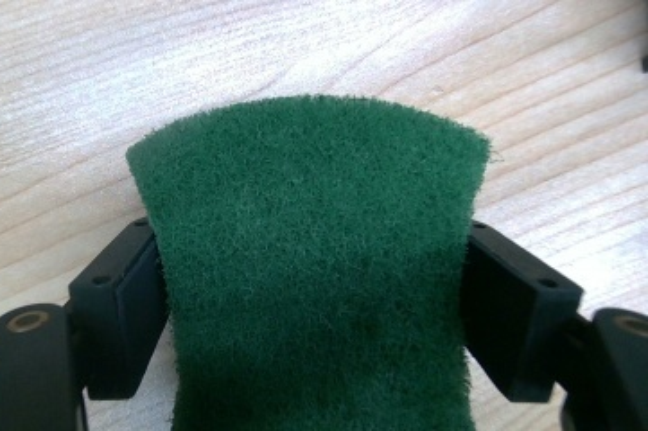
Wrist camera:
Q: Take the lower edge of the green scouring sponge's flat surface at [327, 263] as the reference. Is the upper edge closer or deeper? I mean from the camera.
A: closer
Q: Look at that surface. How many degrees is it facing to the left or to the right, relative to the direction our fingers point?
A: 0°
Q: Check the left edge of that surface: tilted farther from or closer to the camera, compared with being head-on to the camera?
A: closer to the camera
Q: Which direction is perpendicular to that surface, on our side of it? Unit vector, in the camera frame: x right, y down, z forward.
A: (0.14, 0.08, -0.99)
